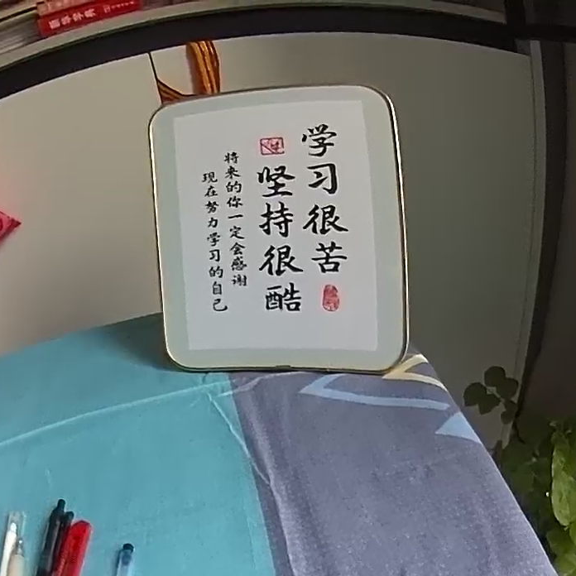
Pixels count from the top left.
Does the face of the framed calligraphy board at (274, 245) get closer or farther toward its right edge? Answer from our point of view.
Closer.
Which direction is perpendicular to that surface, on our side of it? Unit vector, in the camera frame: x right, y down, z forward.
[-0.17, -0.04, -0.98]
